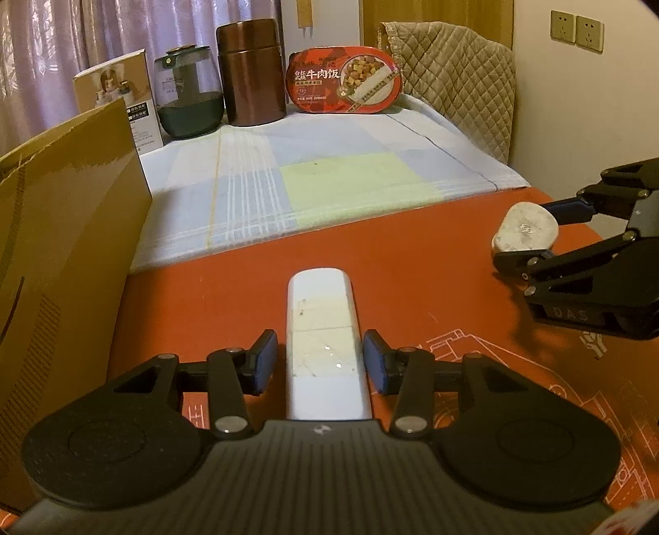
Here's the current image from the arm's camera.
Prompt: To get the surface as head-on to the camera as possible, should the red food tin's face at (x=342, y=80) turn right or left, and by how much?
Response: turn it right by 6 deg

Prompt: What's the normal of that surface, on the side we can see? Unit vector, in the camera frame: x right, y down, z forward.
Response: x=-0.14, y=0.46, z=-0.88

